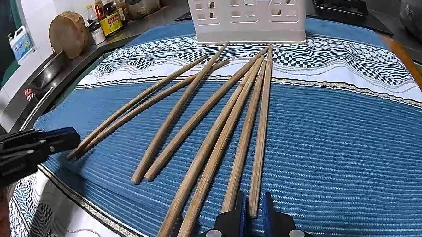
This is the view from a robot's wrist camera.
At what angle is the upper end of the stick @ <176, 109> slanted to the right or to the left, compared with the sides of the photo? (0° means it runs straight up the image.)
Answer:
Right by 34°
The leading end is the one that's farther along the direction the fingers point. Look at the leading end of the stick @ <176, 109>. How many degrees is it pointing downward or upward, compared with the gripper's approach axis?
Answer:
Up by 41°
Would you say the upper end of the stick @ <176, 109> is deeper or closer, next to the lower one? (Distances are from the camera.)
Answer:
Deeper
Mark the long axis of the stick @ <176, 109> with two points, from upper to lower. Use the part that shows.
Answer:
<228, 42> and <134, 182>
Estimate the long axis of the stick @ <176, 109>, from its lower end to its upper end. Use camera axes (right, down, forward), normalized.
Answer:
(0.36, -0.70, 0.61)
